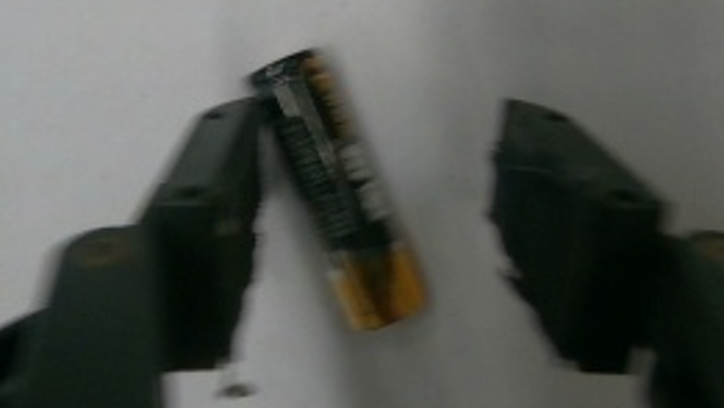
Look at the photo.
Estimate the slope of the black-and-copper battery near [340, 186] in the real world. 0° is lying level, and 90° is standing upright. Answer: 3°
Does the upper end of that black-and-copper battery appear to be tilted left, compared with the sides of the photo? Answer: yes
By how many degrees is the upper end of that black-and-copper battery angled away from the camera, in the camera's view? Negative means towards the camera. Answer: -5
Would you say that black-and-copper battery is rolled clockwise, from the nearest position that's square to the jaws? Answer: no
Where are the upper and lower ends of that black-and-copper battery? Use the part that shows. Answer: [286, 57] and [396, 321]
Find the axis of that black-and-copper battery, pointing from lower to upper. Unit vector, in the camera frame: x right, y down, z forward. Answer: [-0.38, -0.92, -0.13]
